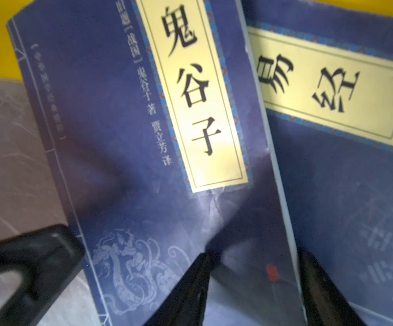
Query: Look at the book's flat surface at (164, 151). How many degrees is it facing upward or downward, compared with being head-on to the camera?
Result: downward by 12 deg
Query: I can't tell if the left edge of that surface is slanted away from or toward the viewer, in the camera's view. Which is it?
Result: away from the viewer
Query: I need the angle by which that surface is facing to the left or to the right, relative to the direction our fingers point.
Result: to the left by 14 deg
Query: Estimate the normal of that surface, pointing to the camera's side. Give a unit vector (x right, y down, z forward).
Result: x=-0.50, y=0.21, z=-0.84
